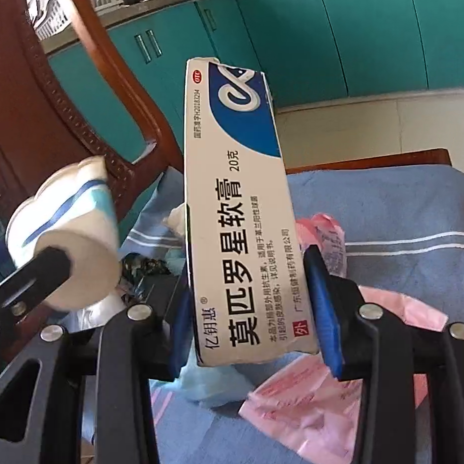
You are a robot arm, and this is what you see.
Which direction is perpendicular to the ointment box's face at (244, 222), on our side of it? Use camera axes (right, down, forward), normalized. [0.16, -0.35, -0.92]
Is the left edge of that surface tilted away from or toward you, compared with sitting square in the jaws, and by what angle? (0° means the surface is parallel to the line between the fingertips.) 13° toward me
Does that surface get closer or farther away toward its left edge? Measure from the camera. Closer
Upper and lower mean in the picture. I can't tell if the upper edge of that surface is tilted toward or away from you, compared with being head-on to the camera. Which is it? Away from me
